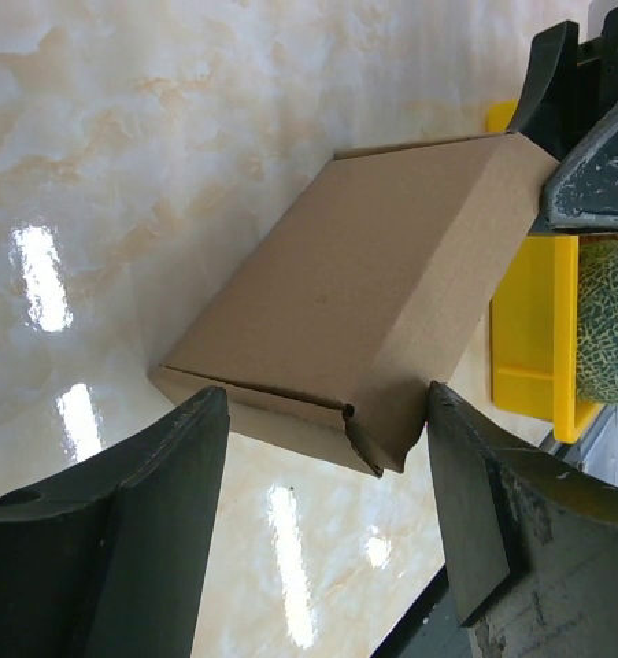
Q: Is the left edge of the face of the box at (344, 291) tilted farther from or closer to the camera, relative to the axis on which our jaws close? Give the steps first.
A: Normal (right, down, forward): x=-0.45, y=-0.69, z=-0.57
Line between the fingertips: x=1.00, y=0.00, z=-0.04
Result: farther
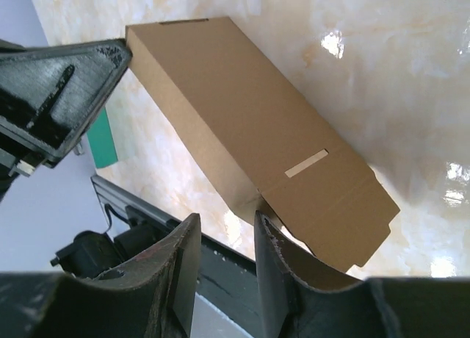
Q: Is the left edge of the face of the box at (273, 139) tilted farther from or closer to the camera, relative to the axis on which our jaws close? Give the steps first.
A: Normal (right, down, forward): x=0.34, y=-0.52, z=-0.78
Line between the fingertips: x=1.00, y=0.01, z=0.01
Result: closer
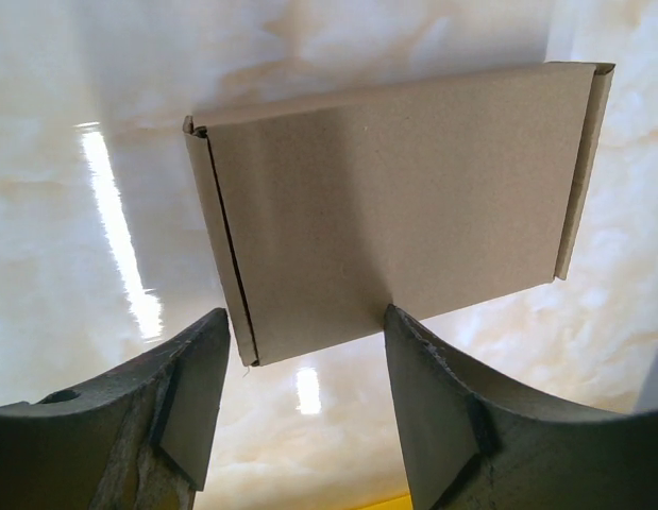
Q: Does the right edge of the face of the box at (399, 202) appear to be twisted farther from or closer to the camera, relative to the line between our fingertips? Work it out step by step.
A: Normal (right, down, forward): x=0.31, y=0.41, z=-0.86
Line between the fingertips: x=1.00, y=0.01, z=0.04
Result: farther
